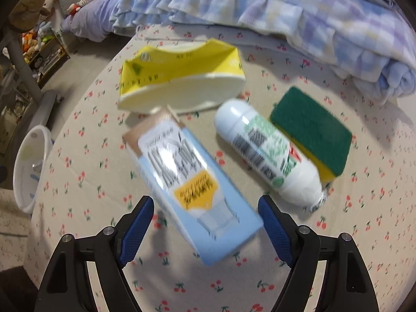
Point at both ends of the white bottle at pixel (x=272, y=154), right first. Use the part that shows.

(x=320, y=205) and (x=219, y=107)

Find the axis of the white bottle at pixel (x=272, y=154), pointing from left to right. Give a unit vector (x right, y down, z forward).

x=0.67, y=0.69, z=-0.27

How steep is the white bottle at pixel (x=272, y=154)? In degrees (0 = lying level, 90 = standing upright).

0°

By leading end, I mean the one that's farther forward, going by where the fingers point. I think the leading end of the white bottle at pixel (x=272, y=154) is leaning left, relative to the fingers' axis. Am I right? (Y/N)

Y

